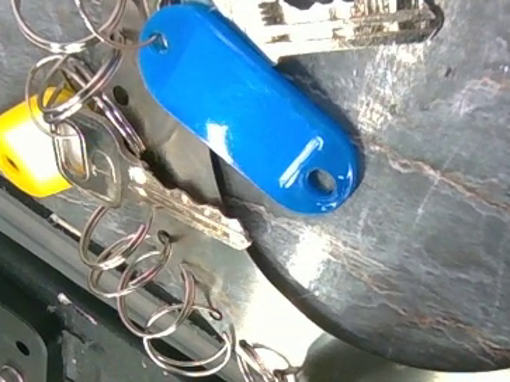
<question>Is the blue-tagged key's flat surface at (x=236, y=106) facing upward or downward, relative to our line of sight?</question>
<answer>downward</answer>
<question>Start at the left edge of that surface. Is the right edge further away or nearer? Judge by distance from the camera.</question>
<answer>nearer</answer>
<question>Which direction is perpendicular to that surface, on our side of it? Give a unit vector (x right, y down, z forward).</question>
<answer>[-0.43, 0.26, -0.87]</answer>
